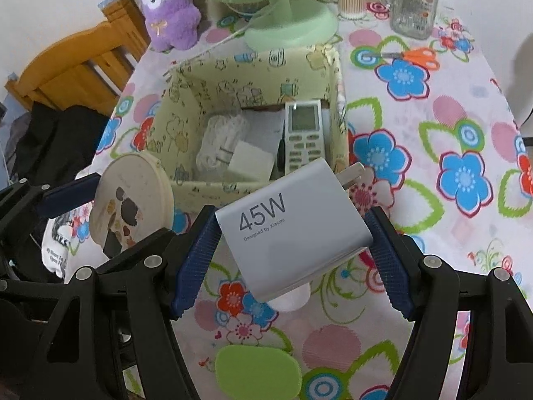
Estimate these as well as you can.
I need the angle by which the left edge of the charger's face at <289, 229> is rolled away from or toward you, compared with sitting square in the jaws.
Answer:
Away by 5 degrees
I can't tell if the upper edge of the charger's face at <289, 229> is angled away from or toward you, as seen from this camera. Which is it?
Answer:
Away
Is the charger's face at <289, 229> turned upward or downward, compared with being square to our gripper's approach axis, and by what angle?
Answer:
Up by 42 degrees
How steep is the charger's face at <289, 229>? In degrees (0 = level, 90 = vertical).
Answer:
5 degrees
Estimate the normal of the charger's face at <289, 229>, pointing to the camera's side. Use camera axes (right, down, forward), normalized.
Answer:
(-0.18, -0.26, -0.95)
